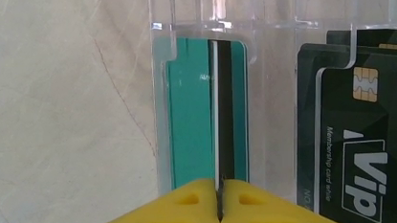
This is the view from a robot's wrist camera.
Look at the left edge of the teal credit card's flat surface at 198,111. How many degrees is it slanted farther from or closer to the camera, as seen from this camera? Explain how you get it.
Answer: Normal (right, down, forward): x=-0.72, y=0.24, z=-0.65
Result: 48° farther
